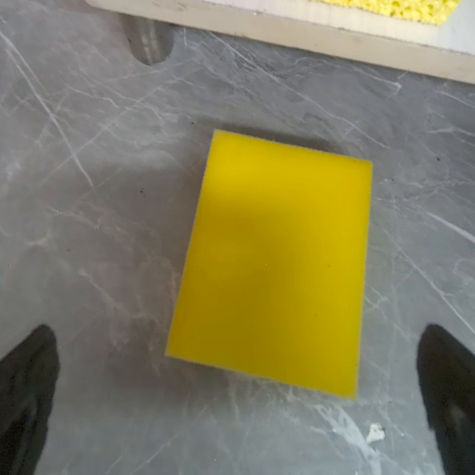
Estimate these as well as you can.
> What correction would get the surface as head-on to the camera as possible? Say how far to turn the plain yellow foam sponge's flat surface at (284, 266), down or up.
Turn it down by 3°
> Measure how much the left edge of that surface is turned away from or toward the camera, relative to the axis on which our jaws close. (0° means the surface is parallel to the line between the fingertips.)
Toward the camera by 1°
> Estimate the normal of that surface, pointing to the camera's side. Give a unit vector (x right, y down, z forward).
x=0.02, y=-0.13, z=-0.99
